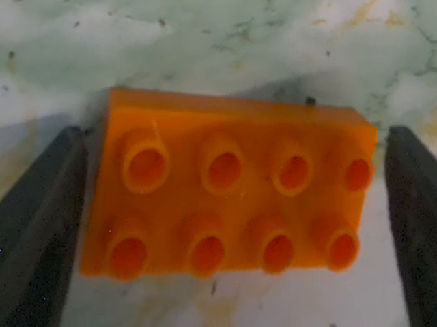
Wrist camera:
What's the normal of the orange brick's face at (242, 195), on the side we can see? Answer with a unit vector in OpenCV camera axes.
(0.29, 0.49, -0.82)
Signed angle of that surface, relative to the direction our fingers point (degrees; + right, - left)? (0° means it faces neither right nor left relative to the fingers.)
19
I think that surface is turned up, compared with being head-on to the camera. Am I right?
Nope
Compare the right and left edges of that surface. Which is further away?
Right
